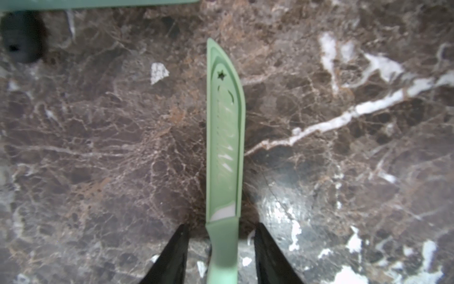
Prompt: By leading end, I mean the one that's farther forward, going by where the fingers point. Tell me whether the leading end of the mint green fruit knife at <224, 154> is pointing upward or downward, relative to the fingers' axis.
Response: Up

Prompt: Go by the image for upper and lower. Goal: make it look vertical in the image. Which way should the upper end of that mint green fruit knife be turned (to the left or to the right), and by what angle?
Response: 0 degrees

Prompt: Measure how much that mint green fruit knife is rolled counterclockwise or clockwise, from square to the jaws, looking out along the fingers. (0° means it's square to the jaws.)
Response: 0 degrees

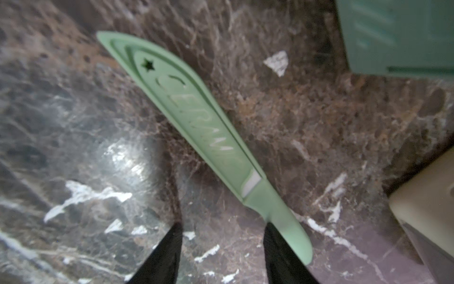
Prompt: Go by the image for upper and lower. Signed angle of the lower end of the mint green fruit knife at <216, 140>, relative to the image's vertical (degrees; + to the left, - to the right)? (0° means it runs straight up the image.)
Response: -39

